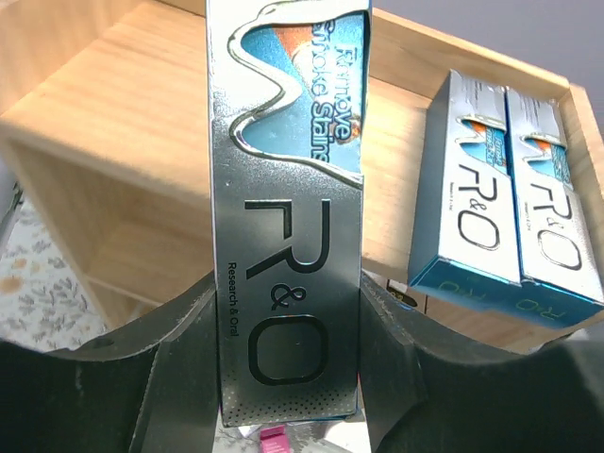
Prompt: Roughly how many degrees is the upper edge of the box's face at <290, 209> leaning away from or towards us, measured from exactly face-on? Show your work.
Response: Normal (right, down, forward): x=0.11, y=0.11, z=-0.99
Result: 3° towards

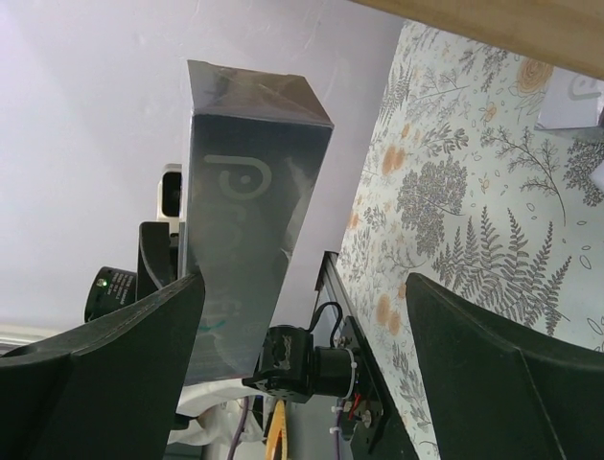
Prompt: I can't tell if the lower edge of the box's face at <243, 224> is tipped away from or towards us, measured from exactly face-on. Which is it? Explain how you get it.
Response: Normal (right, down, forward): x=0.21, y=0.70, z=-0.68
Result: away

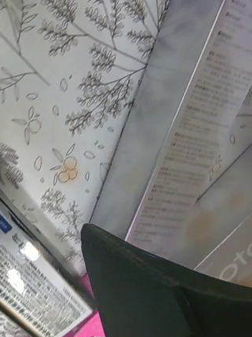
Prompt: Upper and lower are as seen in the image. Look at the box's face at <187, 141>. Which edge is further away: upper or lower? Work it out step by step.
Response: Normal (right, down, forward): x=0.60, y=0.30, z=-0.74
Result: lower

